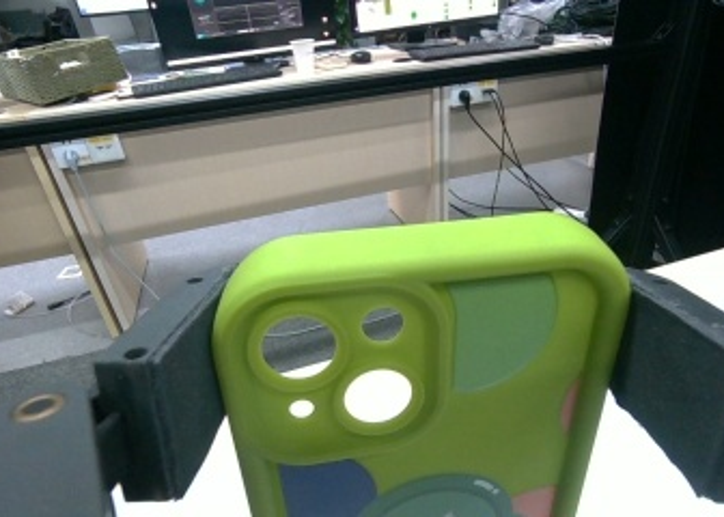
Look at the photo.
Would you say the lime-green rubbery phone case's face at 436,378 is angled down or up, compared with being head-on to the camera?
down
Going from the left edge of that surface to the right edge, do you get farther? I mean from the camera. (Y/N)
Y
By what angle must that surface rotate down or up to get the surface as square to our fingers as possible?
turn it up by 3°
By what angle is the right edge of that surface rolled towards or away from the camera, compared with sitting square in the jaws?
away from the camera by 6°
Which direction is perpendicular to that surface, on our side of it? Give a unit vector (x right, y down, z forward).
x=0.07, y=0.35, z=-0.94
